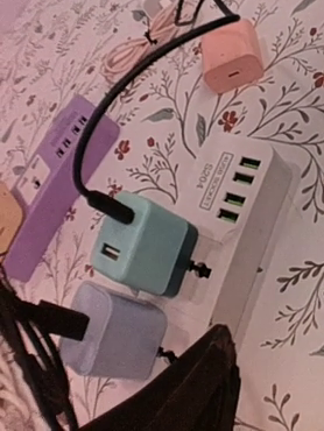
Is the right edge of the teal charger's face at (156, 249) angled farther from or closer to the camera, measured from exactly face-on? farther
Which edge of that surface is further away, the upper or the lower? lower
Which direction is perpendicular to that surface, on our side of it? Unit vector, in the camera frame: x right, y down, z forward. x=0.70, y=0.24, z=-0.67
